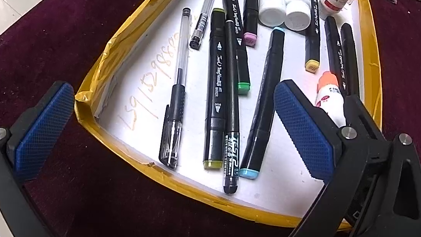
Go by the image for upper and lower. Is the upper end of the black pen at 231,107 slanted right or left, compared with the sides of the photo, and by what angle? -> 0 degrees.
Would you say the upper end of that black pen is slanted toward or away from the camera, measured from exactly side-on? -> Away from the camera.
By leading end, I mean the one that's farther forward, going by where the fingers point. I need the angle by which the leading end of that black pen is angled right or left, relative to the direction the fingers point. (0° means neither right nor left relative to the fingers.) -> 7 degrees right.
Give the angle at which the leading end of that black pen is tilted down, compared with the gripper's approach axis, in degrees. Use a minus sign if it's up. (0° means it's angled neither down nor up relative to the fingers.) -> -34
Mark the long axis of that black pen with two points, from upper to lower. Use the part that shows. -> 228,20 and 229,194
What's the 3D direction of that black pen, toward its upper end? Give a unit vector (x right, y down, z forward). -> (0.02, -0.96, 0.27)
